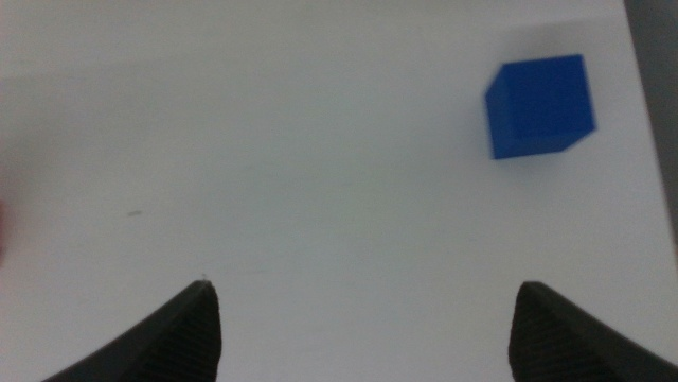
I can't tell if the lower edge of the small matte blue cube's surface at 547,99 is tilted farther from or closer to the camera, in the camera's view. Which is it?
closer
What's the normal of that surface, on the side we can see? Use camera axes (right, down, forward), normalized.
(-0.06, -0.17, -0.98)
